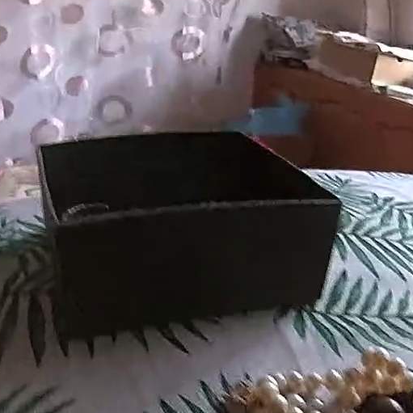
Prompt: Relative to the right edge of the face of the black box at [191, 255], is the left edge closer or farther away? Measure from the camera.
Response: closer

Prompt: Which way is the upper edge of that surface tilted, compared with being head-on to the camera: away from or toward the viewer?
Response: toward the viewer

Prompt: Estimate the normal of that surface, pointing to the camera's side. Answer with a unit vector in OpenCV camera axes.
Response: (0.34, 0.40, -0.85)

